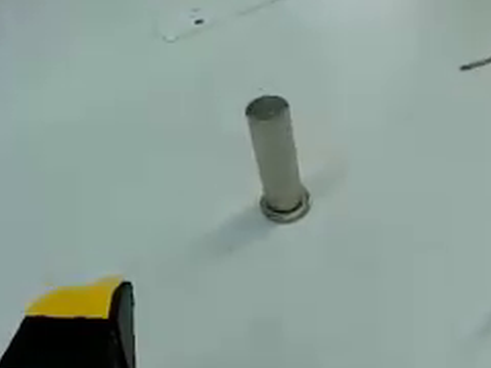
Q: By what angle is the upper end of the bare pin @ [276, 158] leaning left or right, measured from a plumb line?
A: 0 deg
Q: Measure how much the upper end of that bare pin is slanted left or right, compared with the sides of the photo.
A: Left by 11 deg
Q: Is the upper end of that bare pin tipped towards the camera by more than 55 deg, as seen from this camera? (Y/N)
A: N
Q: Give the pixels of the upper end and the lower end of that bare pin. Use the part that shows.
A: [264, 96] and [289, 220]
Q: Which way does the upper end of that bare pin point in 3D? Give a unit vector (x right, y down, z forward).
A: [-0.19, -0.69, -0.70]
